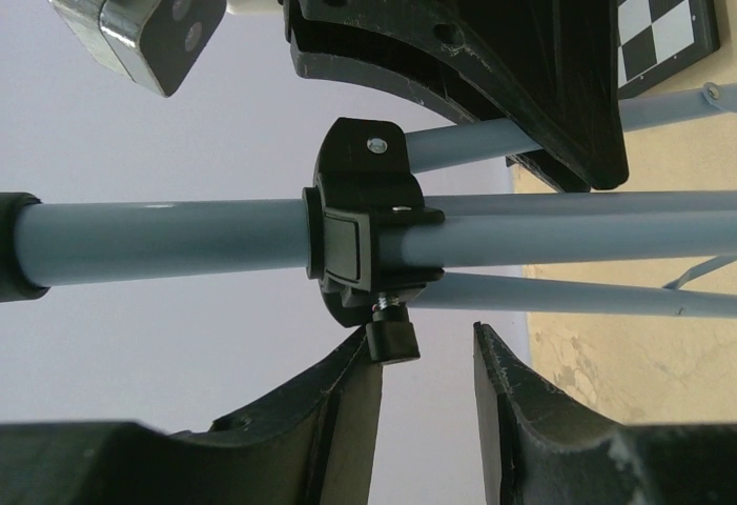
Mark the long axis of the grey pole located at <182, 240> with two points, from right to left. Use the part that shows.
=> <307, 234> and <15, 247>
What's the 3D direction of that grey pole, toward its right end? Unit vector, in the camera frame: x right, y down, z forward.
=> [0.98, -0.06, 0.17]
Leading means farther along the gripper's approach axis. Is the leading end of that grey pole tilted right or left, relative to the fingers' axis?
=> right
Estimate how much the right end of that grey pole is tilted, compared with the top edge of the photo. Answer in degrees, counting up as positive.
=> 3
